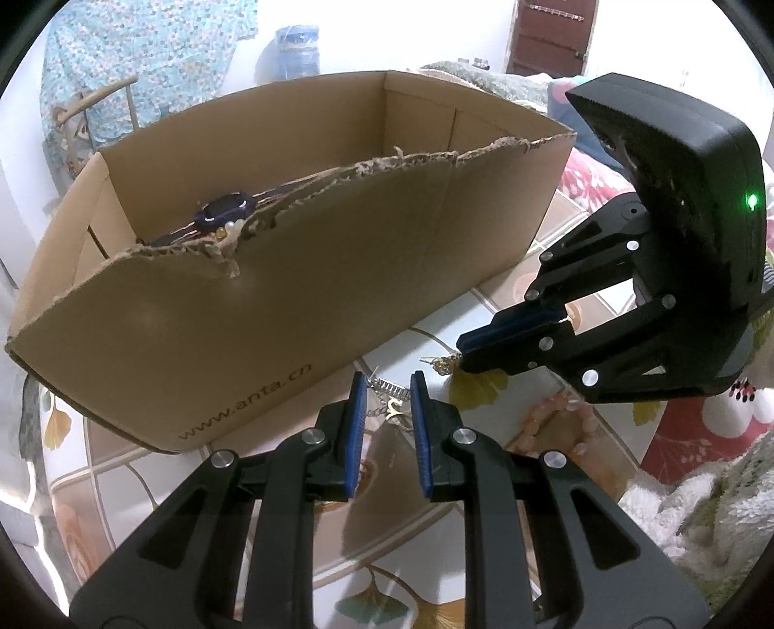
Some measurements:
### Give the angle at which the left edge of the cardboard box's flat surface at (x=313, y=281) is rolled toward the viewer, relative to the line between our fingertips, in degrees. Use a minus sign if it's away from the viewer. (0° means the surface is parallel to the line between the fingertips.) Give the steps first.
Normal (right, down, forward): (0.59, 0.69, -0.42)
Line between the fingertips: (1.00, 0.01, 0.00)
Result: 37

